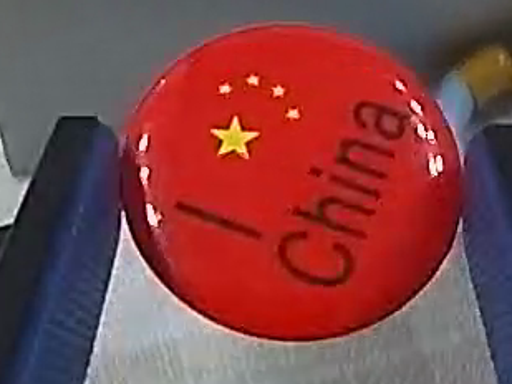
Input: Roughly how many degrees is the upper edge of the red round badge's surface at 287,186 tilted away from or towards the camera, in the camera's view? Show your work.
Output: Normal (right, down, forward): (0.01, -0.36, -0.93)
Result: 21° away
